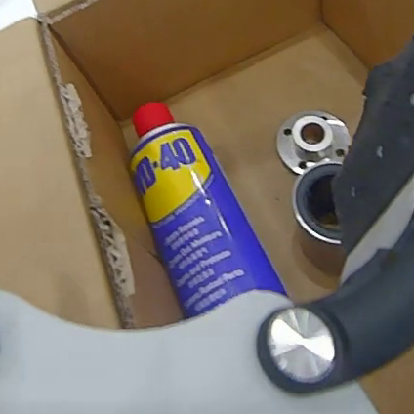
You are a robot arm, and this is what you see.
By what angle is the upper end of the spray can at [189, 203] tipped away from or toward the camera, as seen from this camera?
Away by 25 deg
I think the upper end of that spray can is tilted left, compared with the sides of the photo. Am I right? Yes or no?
Yes
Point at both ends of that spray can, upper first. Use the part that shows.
[145, 104] and [240, 317]
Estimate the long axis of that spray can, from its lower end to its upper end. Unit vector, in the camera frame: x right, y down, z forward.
x=-0.40, y=-0.83, z=0.38
